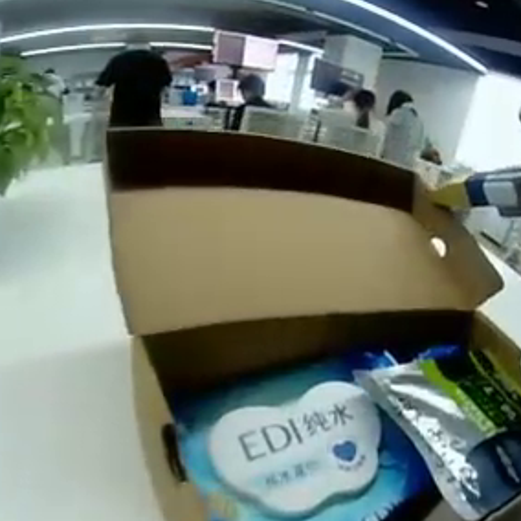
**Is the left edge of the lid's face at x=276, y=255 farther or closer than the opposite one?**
closer

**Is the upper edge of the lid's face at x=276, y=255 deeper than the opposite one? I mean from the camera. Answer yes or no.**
yes

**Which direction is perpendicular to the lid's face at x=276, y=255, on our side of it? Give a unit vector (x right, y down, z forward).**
(0.31, -0.68, -0.66)

